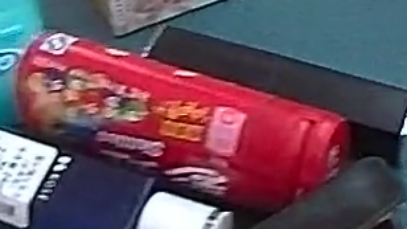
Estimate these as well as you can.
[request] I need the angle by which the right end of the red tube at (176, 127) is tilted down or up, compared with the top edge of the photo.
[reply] 18 deg down
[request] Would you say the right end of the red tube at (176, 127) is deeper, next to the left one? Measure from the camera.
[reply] nope
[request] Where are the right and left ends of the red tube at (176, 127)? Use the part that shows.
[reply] (342, 178) and (13, 72)
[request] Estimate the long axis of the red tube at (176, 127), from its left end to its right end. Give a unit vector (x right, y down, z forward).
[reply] x=0.91, y=0.27, z=-0.31
